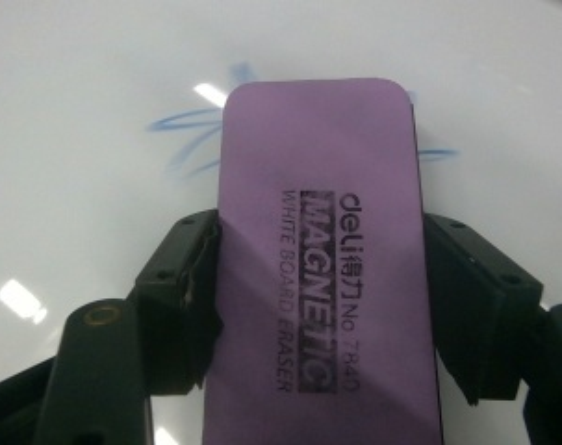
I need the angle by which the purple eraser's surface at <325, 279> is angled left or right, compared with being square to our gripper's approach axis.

6 degrees left

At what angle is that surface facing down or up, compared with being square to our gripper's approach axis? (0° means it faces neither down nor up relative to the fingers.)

32 degrees up

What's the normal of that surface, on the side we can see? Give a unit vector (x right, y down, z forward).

x=-0.07, y=-0.24, z=-0.97

